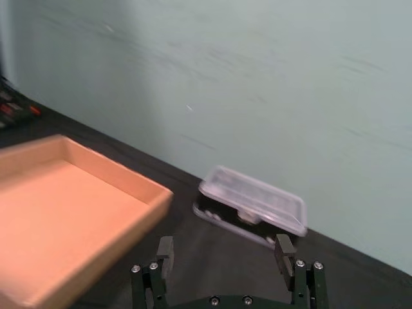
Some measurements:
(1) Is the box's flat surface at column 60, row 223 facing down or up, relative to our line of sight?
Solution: up
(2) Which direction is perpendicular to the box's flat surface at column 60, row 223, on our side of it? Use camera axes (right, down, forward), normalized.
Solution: (0.29, -0.86, -0.42)
